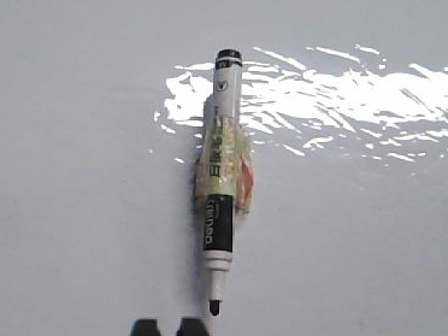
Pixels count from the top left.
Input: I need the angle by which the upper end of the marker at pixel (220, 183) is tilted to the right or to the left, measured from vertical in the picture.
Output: 3 degrees right
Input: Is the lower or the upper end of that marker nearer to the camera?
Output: Lower
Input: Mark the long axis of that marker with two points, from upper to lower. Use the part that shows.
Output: (227, 49) and (214, 315)
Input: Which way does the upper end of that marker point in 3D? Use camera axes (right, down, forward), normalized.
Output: [0.04, -0.94, 0.35]
